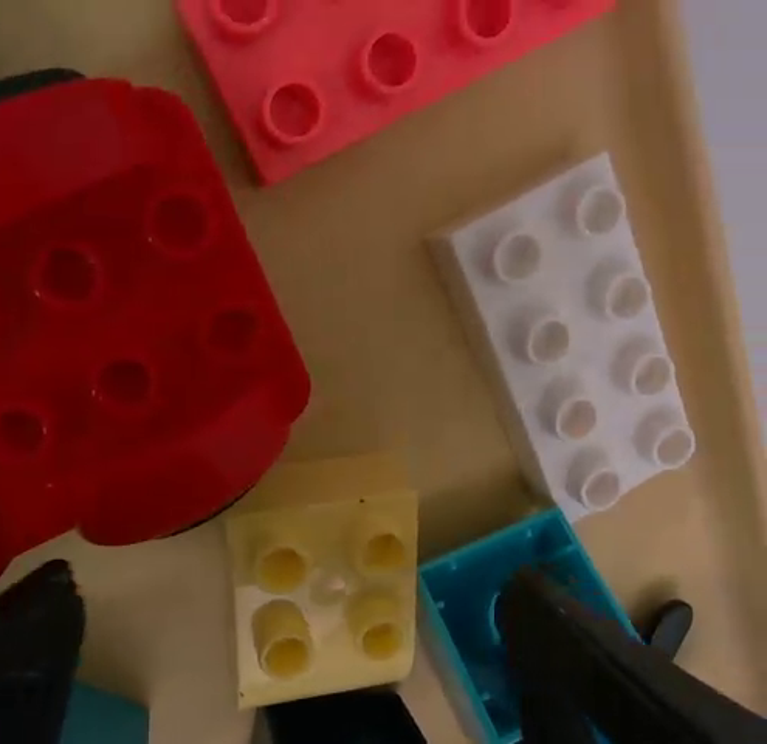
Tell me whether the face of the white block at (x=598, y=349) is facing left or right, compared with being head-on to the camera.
Right.
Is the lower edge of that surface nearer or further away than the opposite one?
Further away.
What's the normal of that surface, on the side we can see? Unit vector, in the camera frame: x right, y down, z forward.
[0.33, 0.20, -0.92]
